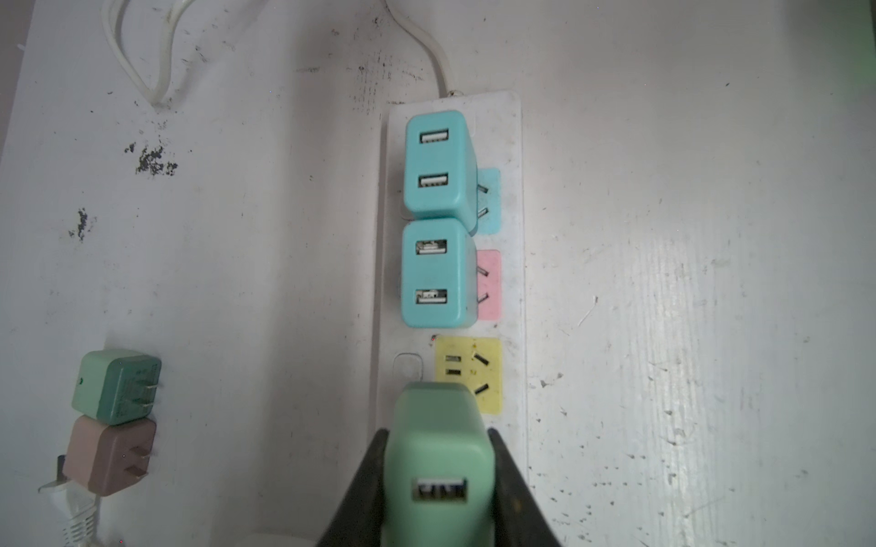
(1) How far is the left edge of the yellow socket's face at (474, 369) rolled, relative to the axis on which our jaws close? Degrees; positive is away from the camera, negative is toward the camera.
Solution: 14
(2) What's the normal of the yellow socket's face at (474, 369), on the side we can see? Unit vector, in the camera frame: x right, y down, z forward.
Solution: x=-0.22, y=-0.12, z=-0.97
